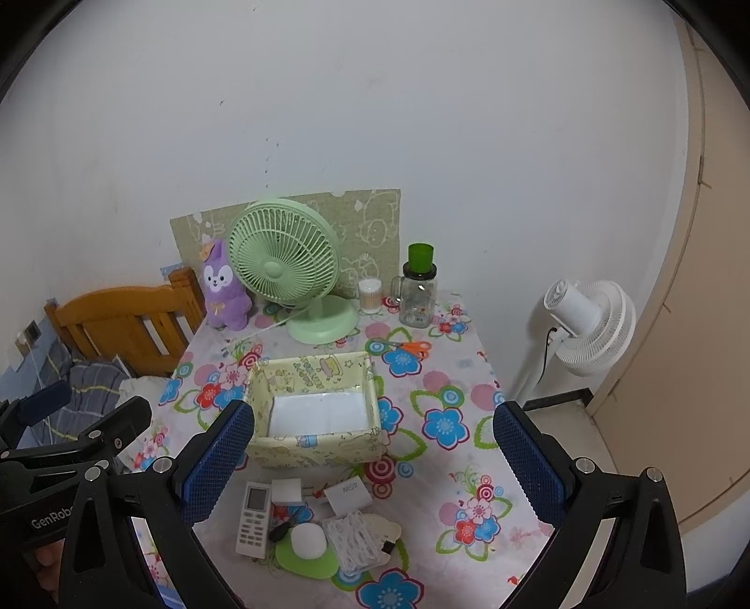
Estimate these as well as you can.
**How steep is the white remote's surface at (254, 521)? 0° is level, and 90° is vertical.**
1 degree

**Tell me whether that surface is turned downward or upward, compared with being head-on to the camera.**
up

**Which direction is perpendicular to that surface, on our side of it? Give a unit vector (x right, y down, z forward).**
(-0.04, -0.82, -0.57)

